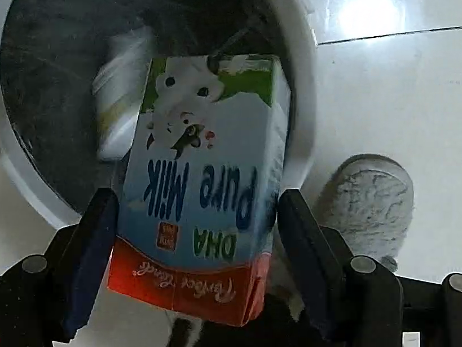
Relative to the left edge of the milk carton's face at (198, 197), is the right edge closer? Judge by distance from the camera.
Yes
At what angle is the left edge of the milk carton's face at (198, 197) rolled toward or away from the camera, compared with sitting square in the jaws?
19° away
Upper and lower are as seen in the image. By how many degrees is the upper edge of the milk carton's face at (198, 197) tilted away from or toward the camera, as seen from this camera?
3° away
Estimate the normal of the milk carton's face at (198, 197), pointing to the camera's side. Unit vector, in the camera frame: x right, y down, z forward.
[-0.24, -0.11, -0.96]
